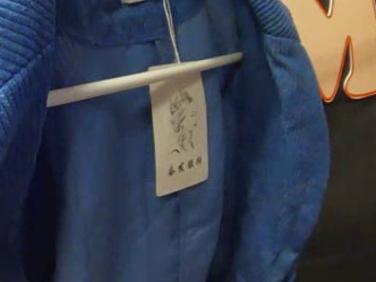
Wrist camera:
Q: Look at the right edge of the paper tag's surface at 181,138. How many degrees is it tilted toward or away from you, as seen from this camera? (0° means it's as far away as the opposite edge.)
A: Away from me by 38 degrees
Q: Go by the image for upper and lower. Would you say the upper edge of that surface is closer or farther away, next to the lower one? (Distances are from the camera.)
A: Closer
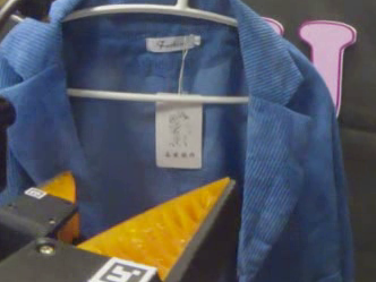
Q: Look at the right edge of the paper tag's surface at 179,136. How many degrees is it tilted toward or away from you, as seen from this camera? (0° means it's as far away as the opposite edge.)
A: Away from me by 7 degrees
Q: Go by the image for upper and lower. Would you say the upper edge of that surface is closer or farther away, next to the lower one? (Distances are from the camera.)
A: Closer
